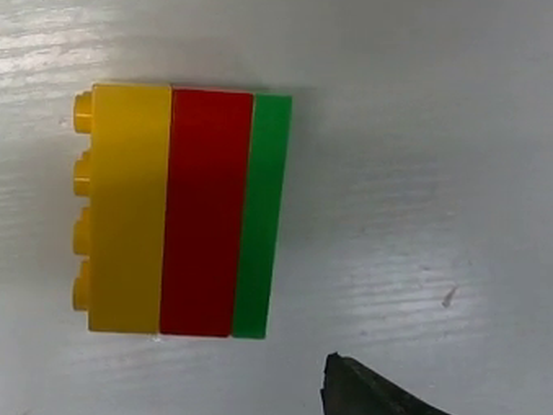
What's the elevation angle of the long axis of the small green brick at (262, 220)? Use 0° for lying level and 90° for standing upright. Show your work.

Ends: upper (276, 96); lower (248, 338)
Axis, lower to upper (right, down, forward): x=0.11, y=-0.97, z=-0.21
Up: x=0.17, y=0.22, z=-0.96
Result: 0 degrees.

